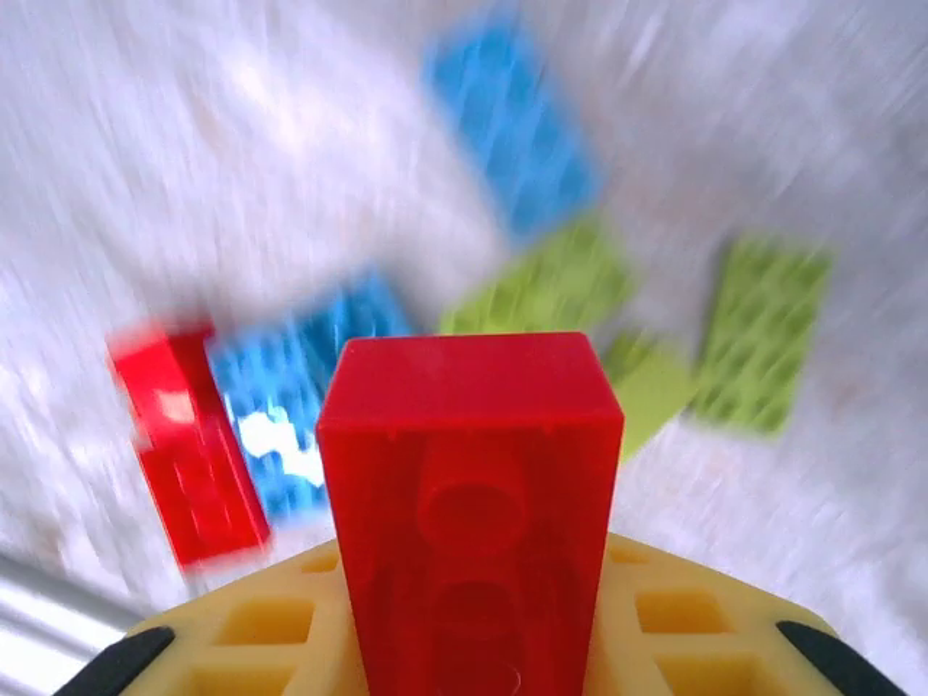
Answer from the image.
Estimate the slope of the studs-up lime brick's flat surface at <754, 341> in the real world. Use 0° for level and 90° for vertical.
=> 1 degree
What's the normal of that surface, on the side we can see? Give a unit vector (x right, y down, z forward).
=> (-0.06, 0.11, -0.99)
